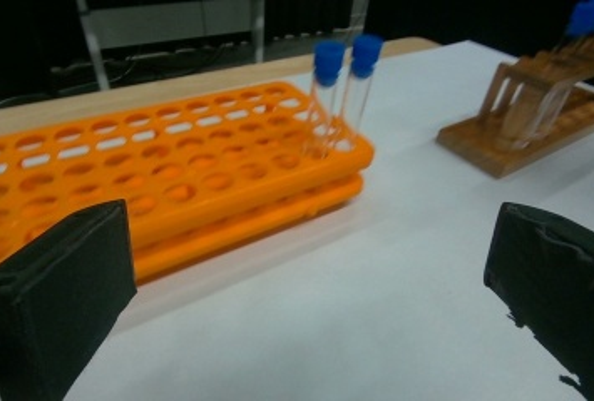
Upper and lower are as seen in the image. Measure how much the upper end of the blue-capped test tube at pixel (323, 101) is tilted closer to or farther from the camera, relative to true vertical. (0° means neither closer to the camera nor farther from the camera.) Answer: closer by 4 degrees
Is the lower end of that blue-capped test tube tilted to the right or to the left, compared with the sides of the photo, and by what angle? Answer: left by 6 degrees
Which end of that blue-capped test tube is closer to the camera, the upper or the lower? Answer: upper
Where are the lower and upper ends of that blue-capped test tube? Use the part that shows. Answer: (317, 158) and (329, 40)
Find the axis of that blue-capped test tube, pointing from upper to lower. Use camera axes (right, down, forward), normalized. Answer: [-0.04, 0.70, 0.71]
